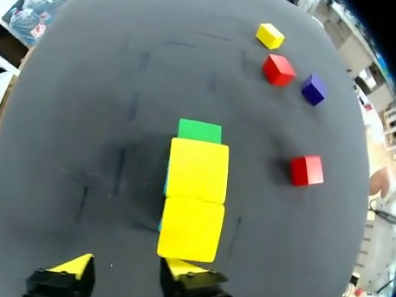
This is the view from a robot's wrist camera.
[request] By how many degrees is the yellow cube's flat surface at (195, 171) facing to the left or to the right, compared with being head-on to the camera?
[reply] To the right by 9 degrees.
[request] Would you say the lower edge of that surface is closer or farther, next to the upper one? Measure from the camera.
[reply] Closer.
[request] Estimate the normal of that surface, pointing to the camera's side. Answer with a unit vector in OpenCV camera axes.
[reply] (0.16, -0.29, -0.94)
